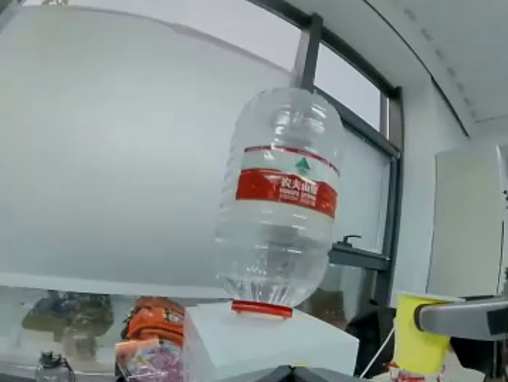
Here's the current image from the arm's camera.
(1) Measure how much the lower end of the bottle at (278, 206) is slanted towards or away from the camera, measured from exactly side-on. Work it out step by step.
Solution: Ends: lower (264, 314); upper (296, 88)
Axis, upper to lower (right, down, forward): x=-0.15, y=0.96, z=-0.26
Result: 16 degrees towards the camera
